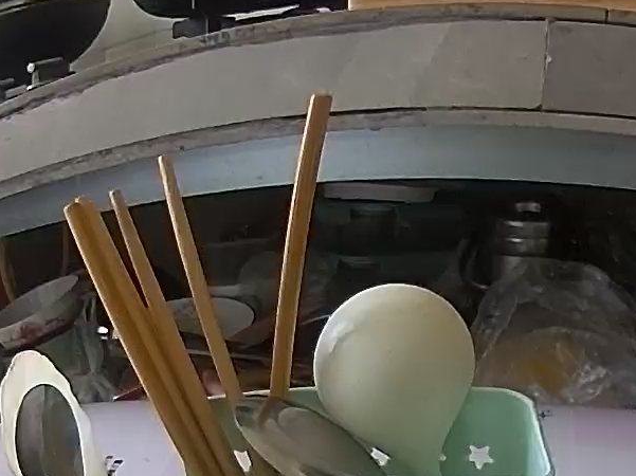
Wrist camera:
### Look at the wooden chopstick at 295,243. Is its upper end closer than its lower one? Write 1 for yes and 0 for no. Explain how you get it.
Ends: upper 322,93; lower 278,397
Axis, lower to upper (right, down, forward): (0.12, -0.98, -0.14)
Result: 1

